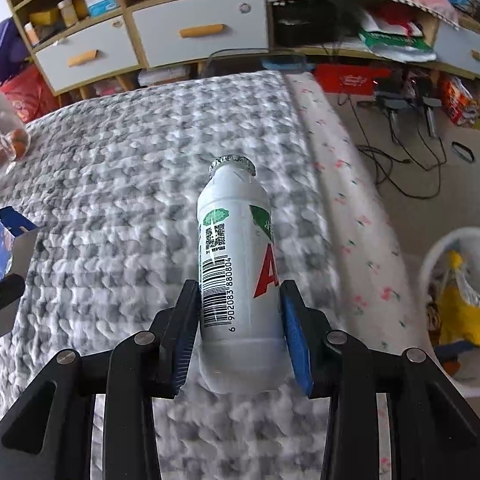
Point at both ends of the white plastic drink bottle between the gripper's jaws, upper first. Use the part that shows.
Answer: (232, 154) and (247, 393)
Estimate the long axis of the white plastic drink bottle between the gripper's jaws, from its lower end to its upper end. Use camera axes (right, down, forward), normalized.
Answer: x=-0.06, y=-0.93, z=0.36
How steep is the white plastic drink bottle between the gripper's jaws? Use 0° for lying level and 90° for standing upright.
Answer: 5°.
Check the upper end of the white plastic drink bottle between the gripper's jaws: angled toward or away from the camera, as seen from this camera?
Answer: Away.
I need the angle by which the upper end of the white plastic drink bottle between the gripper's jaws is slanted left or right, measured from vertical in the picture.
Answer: 4° left.
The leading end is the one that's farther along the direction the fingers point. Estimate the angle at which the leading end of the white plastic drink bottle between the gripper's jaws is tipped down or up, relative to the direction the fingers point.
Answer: 50° up.
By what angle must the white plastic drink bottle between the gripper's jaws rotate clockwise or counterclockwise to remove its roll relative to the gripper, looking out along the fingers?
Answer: Turn it 5° clockwise.
